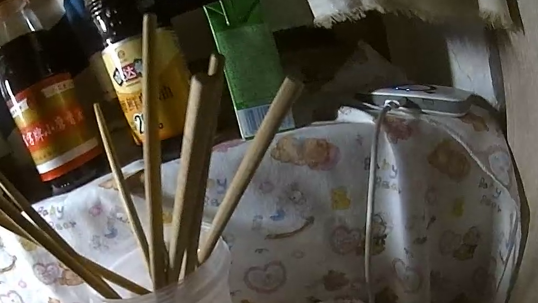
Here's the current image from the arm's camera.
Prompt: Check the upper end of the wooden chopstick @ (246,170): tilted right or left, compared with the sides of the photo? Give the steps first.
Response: Ends: upper (294,79); lower (198,262)
Result: Right.

